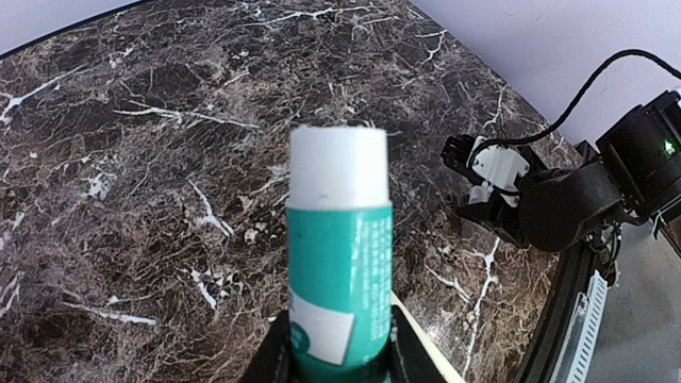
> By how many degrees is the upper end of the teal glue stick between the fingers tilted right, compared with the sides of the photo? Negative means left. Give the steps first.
Ends: upper column 337, row 128; lower column 337, row 382
Result: 0
